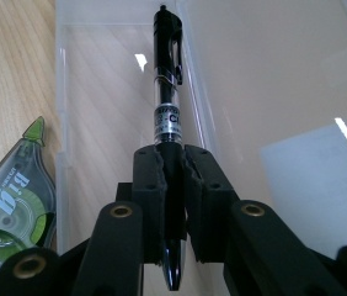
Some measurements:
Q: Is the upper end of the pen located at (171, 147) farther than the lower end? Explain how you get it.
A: Ends: upper (164, 5); lower (178, 290)
Axis, lower to upper (right, down, forward): x=-0.05, y=-0.95, z=0.31
Result: Yes.
